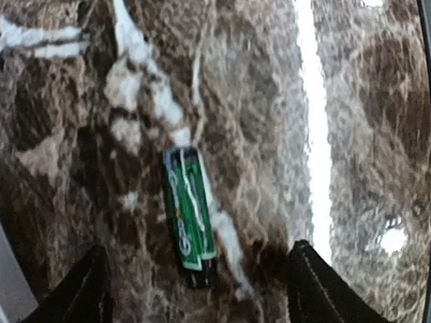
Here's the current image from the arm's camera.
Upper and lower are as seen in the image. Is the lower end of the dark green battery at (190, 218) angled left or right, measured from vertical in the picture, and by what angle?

right by 10 deg

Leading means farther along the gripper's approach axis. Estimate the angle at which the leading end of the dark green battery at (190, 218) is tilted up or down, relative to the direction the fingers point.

up by 57 deg

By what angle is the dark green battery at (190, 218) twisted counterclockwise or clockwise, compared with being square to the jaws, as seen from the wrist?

counterclockwise by 10 deg

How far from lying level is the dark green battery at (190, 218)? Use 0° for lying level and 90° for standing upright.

4 deg

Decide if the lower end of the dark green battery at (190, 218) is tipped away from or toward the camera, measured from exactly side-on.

away

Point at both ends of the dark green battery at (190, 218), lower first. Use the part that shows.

(203, 288) and (178, 147)

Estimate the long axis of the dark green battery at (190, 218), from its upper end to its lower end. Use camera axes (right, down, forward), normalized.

x=0.16, y=0.98, z=0.10

